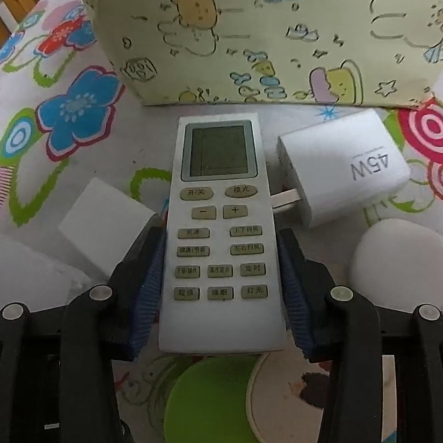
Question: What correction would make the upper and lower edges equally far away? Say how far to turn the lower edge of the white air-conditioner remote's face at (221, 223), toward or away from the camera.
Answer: turn it 31 degrees away from the camera

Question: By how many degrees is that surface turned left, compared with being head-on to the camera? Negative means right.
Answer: 6

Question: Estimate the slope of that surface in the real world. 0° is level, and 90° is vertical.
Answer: 13 degrees

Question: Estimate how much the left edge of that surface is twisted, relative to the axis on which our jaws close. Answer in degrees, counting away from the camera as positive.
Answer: 5

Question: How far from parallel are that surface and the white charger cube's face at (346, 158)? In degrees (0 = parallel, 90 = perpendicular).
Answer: 13 degrees

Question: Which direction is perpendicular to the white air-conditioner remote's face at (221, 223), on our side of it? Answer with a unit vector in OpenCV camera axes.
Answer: (-0.09, -0.52, -0.85)

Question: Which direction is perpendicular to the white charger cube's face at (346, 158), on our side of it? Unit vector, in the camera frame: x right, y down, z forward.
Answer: (-0.16, -0.31, -0.94)

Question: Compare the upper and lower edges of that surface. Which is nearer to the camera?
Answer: the lower edge

